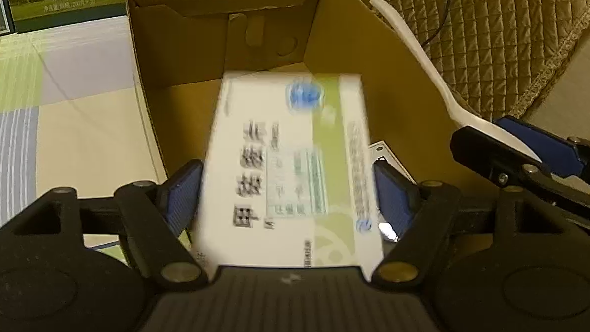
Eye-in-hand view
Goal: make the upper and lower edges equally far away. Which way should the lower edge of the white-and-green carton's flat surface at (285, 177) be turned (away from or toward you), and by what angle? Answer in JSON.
{"turn": "away", "degrees": 28}
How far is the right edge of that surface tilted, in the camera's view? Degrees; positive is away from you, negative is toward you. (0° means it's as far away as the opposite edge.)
4
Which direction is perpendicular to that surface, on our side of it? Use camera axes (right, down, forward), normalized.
(0.08, -0.50, -0.86)
